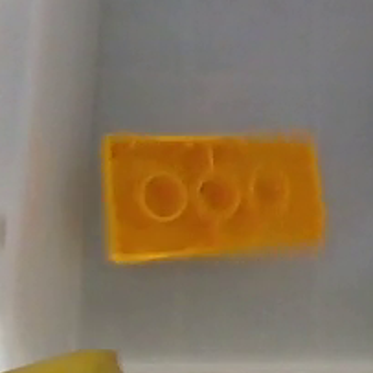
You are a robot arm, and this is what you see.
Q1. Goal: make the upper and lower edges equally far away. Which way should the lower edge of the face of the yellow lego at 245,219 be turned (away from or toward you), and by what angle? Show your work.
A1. Normal (right, down, forward): x=-0.04, y=-0.09, z=-0.99
Result: turn it away from me by 3 deg

